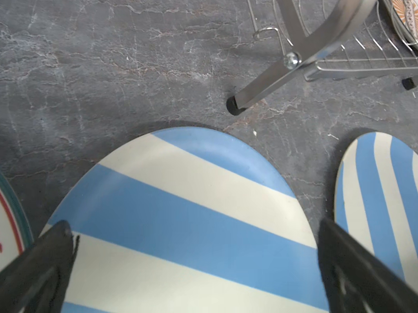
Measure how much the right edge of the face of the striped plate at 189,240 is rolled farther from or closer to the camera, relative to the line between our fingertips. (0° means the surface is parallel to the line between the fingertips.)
farther by 24°
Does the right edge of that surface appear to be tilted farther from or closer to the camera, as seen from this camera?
farther
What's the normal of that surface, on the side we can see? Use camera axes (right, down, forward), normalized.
(0.46, -0.12, -0.88)
